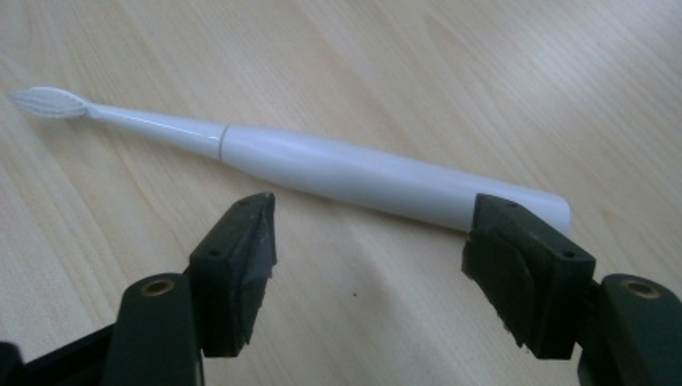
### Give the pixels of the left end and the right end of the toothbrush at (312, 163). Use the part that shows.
(12, 92) and (570, 224)

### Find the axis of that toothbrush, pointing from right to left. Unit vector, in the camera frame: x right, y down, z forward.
(-0.97, -0.23, -0.01)

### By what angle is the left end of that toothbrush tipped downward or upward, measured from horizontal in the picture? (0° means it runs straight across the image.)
Up by 13°

